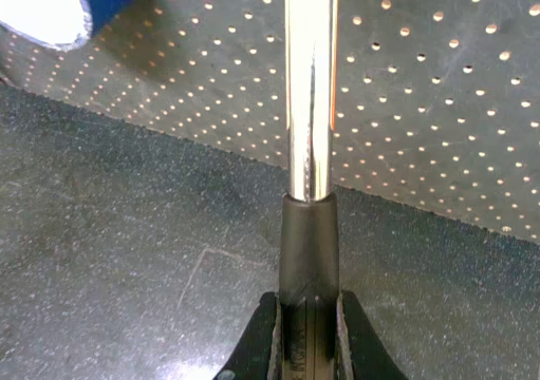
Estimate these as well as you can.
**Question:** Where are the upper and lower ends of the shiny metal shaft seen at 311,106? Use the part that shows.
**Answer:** 313,0 and 308,200

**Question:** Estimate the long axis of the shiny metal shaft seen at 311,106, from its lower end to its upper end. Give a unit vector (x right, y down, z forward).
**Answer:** (-0.02, -0.93, -0.36)

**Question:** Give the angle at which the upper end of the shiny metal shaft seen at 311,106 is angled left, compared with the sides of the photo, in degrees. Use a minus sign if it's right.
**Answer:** -1

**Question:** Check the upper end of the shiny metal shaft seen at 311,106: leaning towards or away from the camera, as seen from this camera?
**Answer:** Towards

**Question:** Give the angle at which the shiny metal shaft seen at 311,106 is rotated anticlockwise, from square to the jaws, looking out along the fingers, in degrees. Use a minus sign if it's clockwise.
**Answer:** 0

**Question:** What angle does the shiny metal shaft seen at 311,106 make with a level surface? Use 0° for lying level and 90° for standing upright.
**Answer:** 44 degrees

